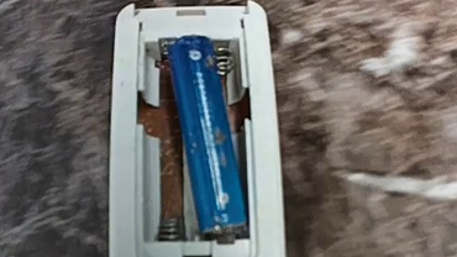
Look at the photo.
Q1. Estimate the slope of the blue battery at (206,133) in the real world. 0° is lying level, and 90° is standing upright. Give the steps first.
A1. Ends: upper (188,35); lower (223,232)
Axis, lower to upper (right, down, forward): (-0.17, -0.93, 0.32)
Up: (-0.27, -0.33, -0.91)
Result: 4°

